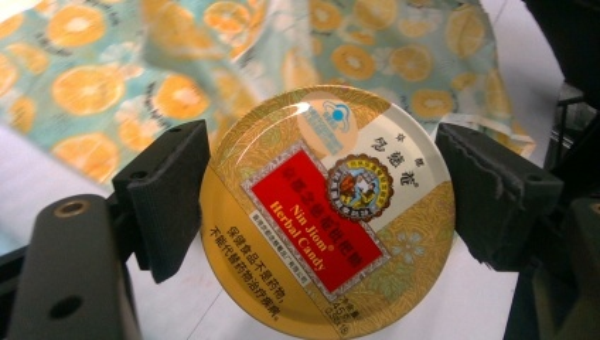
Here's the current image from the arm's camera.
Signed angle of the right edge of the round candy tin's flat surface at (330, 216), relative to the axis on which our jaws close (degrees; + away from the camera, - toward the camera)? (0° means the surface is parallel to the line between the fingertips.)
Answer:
-2
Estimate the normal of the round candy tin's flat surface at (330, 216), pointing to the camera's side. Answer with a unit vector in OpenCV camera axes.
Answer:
x=-0.03, y=0.03, z=-1.00
